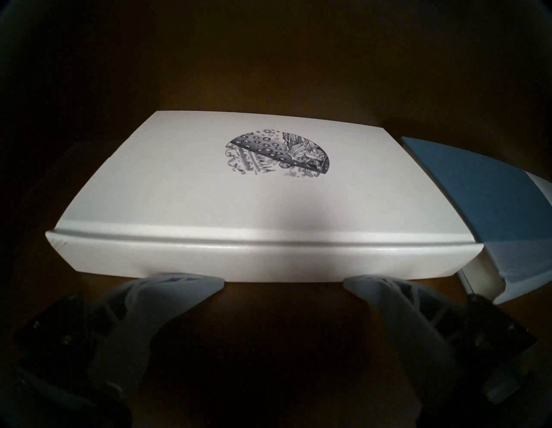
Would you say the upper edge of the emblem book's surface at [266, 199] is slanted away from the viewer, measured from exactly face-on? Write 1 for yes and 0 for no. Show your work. Normal (right, down, forward): [0.10, -0.69, -0.71]
Result: 1
